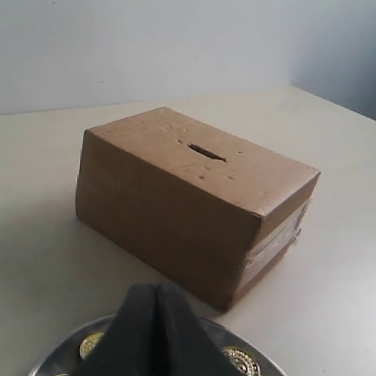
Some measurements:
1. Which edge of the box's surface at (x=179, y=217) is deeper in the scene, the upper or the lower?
the lower edge
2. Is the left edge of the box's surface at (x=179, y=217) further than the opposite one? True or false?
true
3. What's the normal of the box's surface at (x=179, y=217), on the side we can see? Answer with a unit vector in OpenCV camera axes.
(-0.55, 0.30, -0.78)
